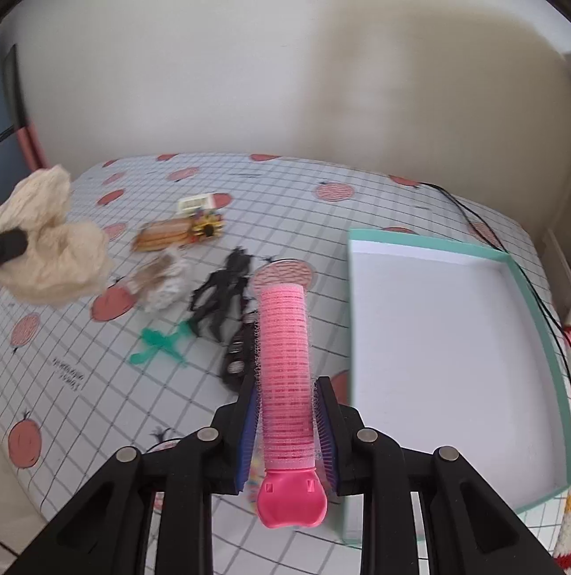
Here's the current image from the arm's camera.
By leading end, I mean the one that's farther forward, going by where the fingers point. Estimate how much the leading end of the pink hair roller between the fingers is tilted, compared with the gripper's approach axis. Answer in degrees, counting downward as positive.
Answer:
-51
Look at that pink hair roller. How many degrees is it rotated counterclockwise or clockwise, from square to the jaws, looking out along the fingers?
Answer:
Counterclockwise by 3°
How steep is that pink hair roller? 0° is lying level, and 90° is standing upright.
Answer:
14°
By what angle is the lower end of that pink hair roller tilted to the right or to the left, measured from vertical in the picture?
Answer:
To the right by 3°
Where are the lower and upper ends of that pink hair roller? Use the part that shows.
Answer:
(293, 528) and (280, 261)
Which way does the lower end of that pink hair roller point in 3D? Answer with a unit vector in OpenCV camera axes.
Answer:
x=0.05, y=0.87, z=-0.48
